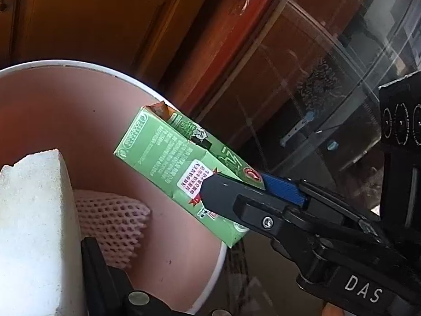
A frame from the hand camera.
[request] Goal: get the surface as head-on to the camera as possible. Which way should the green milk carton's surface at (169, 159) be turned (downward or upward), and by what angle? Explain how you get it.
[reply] Normal (right, down, forward): [-0.02, 0.29, -0.96]
Result: turn it 17° up
